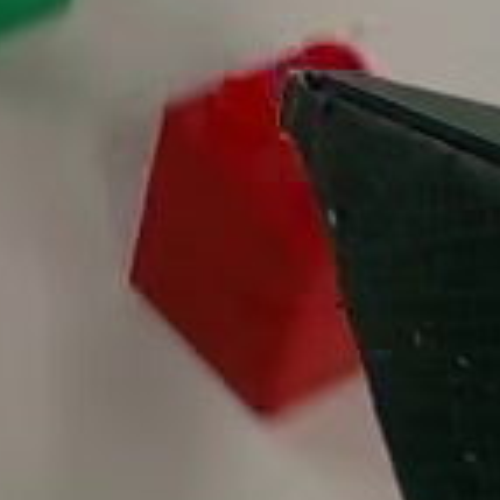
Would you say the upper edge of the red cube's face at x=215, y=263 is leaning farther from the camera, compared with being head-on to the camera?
No
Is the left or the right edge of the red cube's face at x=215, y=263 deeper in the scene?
Left
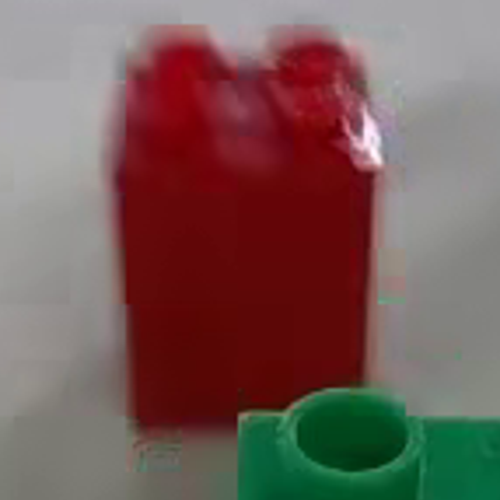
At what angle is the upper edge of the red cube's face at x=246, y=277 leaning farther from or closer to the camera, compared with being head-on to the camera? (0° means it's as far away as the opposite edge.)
24 degrees closer
